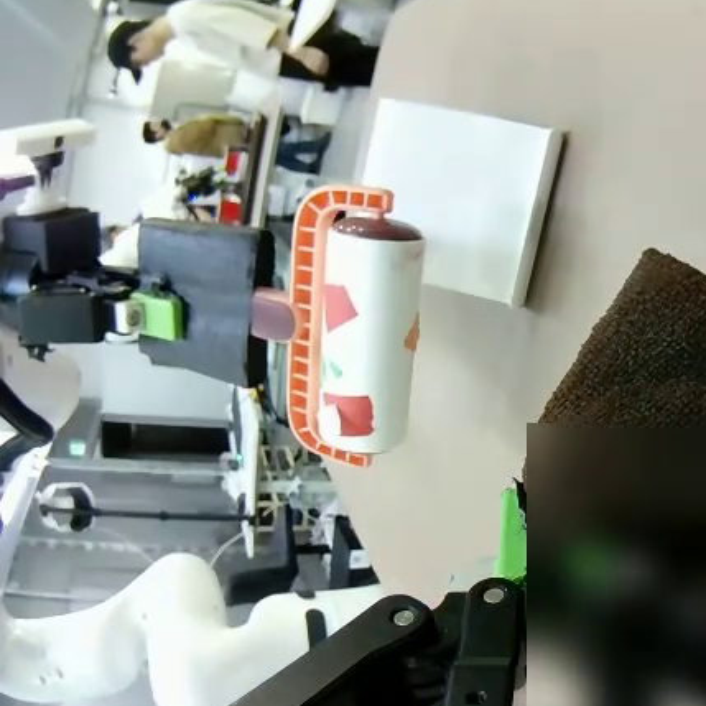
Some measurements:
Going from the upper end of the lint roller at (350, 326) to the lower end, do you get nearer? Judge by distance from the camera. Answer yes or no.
No.
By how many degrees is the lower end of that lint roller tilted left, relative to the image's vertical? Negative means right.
0
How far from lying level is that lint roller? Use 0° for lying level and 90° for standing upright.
7 deg.
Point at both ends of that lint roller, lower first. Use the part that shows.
(352, 465) and (355, 186)
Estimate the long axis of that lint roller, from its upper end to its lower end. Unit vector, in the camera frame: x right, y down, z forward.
x=0.00, y=0.95, z=0.30
